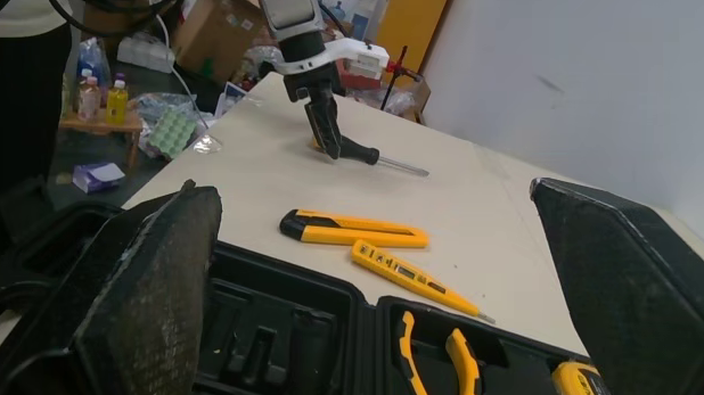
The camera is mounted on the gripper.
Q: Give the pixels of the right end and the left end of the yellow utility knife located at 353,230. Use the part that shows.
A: 428,237 and 279,223
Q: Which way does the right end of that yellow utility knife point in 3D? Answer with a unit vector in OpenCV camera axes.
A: [0.87, 0.12, 0.47]
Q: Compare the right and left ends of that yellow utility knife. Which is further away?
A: Right
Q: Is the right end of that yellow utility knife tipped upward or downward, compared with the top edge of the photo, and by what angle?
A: Down by 6 degrees
